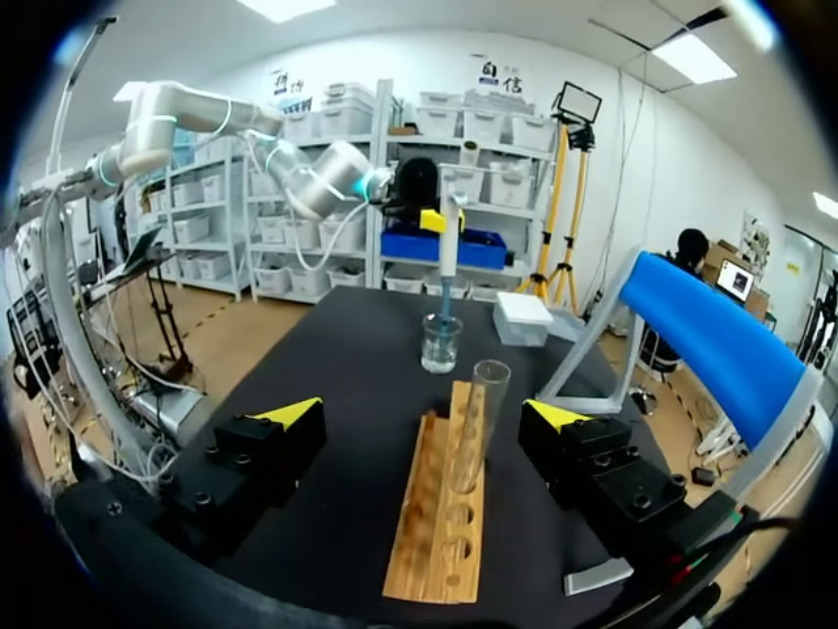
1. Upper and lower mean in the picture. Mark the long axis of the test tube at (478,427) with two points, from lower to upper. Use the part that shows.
(457,492) and (496,360)
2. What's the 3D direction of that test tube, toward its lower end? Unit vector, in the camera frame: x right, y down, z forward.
[-0.05, 0.89, 0.45]
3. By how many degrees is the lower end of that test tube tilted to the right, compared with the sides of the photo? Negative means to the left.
-16
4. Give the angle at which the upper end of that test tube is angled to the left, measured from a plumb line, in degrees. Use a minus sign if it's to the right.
2
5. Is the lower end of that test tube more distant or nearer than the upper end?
More distant
